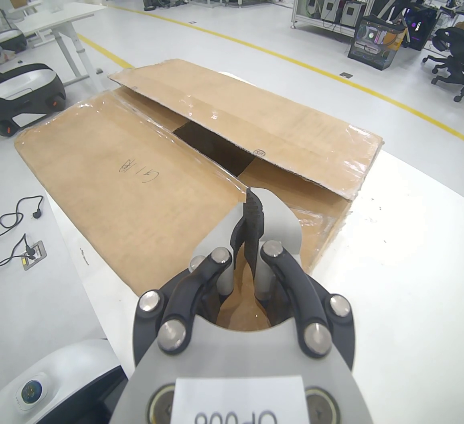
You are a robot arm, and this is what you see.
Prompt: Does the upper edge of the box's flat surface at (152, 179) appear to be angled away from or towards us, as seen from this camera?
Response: away

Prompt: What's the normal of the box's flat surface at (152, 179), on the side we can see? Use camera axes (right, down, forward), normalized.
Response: (-0.04, -0.53, -0.85)

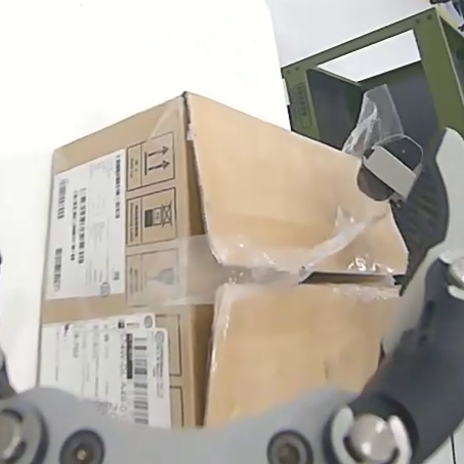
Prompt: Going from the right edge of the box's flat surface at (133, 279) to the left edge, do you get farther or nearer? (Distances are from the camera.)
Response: farther

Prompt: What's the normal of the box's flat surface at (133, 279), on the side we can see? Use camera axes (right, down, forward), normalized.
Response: (-0.62, -0.07, -0.78)

